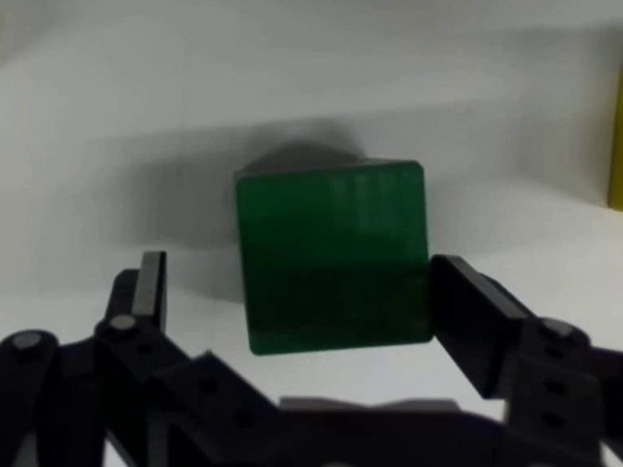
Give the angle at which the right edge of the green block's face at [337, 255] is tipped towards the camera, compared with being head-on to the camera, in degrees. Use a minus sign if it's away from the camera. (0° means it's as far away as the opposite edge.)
-12

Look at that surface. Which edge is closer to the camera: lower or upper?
upper

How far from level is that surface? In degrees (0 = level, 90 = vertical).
1 degree

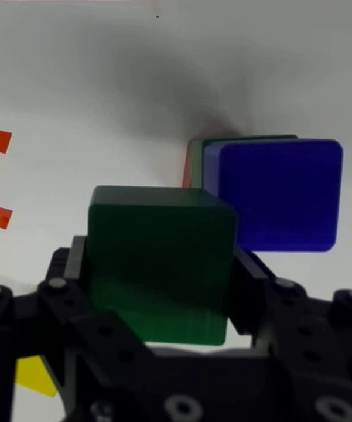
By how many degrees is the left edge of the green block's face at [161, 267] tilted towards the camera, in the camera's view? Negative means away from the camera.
5

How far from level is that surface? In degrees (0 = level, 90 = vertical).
2 degrees

